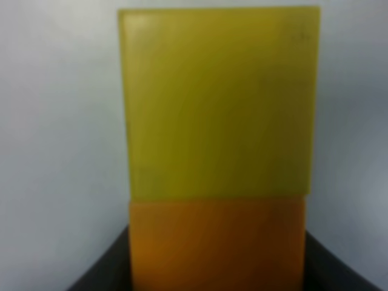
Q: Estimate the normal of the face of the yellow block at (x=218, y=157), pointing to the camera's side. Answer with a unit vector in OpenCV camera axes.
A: x=0.02, y=0.26, z=-0.96
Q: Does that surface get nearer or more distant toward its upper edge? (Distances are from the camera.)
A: nearer
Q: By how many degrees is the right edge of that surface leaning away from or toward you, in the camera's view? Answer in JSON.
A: {"direction": "away", "degrees": 5}
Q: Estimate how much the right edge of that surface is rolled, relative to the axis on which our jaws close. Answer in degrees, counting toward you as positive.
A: 0
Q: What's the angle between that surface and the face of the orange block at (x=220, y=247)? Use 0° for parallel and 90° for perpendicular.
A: 2 degrees
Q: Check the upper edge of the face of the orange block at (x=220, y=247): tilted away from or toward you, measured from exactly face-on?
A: toward
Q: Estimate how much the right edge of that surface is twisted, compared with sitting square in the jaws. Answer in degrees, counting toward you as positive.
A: 1
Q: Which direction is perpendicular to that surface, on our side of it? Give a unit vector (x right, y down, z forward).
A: x=0.01, y=0.23, z=-0.97
